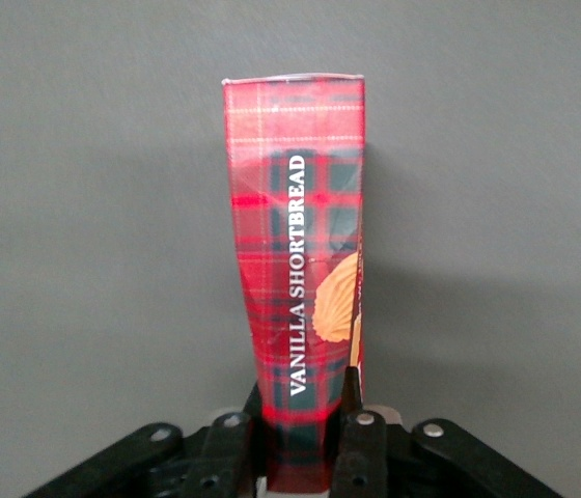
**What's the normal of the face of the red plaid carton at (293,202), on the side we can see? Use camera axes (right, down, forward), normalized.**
(-0.08, 0.23, -0.97)

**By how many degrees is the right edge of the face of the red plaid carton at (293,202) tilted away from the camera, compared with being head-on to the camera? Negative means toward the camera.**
-4

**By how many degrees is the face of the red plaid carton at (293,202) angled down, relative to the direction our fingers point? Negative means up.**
5

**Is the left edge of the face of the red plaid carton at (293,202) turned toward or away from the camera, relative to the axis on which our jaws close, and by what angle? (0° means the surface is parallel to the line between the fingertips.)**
Toward by 1 degree

